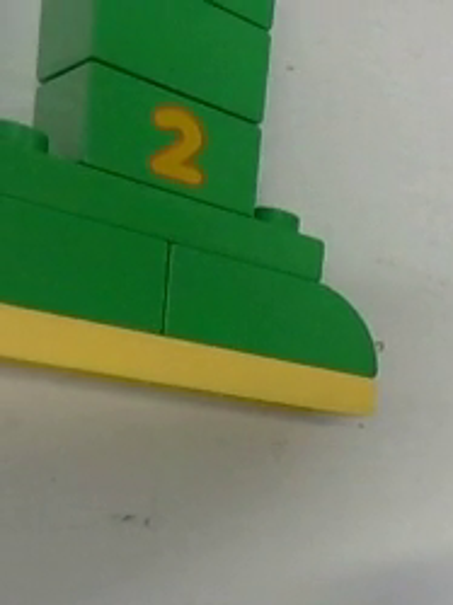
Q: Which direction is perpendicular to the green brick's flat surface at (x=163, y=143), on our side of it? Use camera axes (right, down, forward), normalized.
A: [0.42, -0.06, -0.91]
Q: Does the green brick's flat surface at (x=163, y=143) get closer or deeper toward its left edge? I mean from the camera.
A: closer
